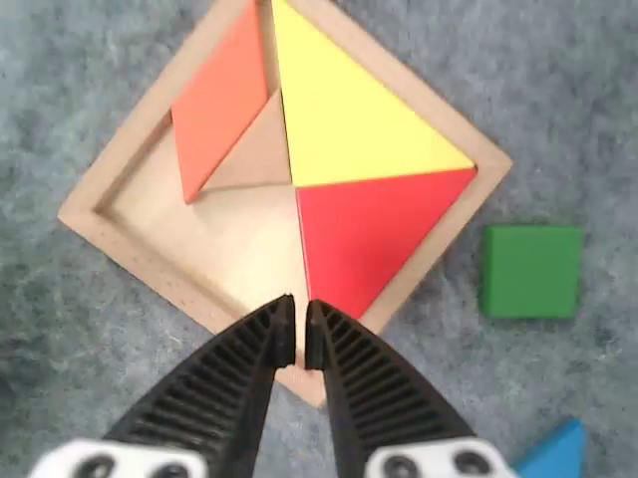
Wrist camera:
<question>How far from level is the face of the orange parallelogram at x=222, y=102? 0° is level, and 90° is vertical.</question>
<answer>1°</answer>
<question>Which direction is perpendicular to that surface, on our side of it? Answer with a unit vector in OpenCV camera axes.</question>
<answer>(0.01, 0.10, -1.00)</answer>
